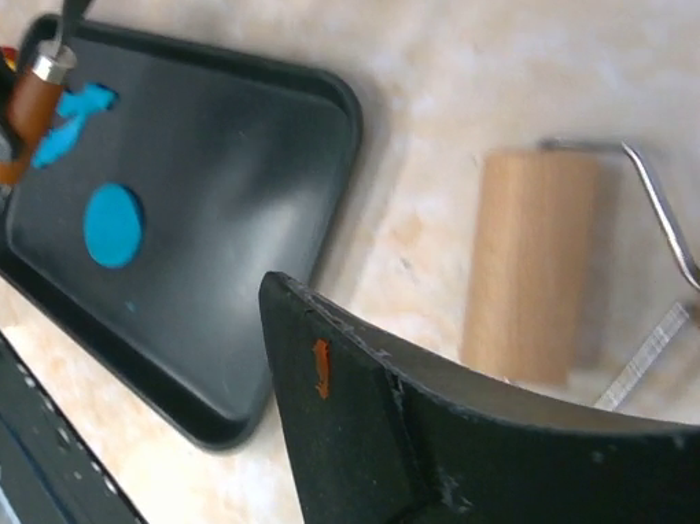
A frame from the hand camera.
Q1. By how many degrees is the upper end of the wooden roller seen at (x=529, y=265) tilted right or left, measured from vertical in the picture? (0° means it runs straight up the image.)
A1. 6° right

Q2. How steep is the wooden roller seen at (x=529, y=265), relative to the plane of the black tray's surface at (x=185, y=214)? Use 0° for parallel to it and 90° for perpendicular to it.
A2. 0°

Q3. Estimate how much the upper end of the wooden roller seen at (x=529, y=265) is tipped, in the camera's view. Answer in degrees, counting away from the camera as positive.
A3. -4

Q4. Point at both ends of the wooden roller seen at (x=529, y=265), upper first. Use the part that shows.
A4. (x=541, y=149) and (x=516, y=382)

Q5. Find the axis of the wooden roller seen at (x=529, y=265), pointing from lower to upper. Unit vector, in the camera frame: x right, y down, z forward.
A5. [0.11, -0.99, -0.09]

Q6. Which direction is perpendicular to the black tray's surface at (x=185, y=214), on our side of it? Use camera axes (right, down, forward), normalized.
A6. [-0.44, 0.03, -0.90]

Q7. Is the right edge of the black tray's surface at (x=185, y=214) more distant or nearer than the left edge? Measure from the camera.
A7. Nearer

